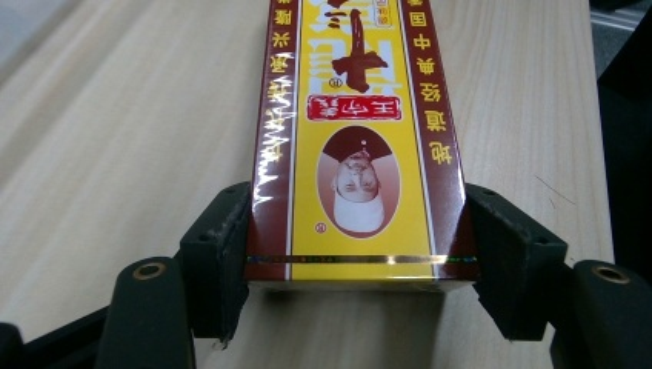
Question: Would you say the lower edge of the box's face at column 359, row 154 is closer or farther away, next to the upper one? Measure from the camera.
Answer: closer

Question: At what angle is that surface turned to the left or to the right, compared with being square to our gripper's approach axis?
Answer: to the right by 2°

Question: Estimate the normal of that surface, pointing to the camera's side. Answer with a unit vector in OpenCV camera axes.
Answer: [0.03, -0.44, -0.90]

